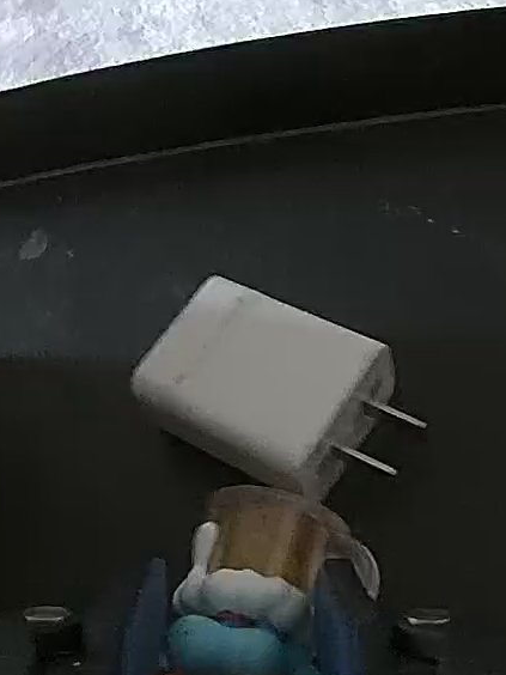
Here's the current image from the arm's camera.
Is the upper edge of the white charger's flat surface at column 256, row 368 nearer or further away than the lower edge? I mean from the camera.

further away

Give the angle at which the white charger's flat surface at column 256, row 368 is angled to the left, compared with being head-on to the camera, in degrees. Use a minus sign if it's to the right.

15

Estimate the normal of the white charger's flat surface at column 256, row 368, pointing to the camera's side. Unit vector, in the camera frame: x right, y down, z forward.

x=-0.22, y=-0.57, z=-0.80

